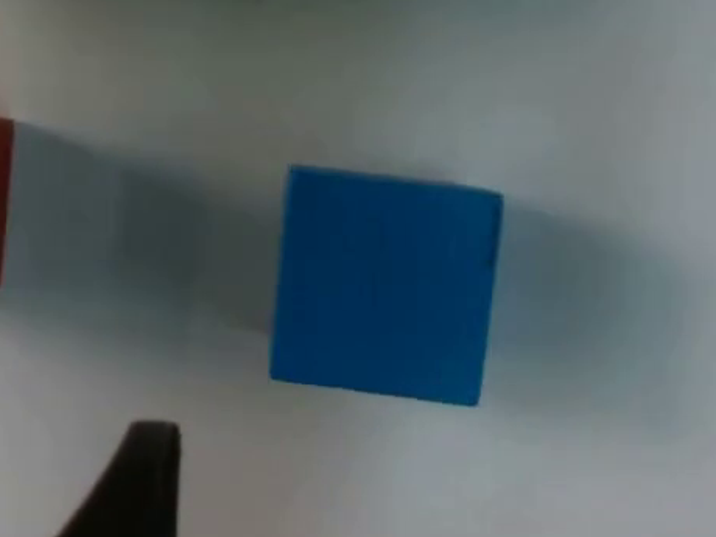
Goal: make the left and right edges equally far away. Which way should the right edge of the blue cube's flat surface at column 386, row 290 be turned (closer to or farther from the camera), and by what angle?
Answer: turn it closer to the camera by 6°
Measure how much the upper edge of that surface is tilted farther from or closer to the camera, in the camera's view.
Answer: closer by 7°
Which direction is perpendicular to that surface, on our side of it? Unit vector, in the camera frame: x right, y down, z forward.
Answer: [0.07, 0.10, -0.99]
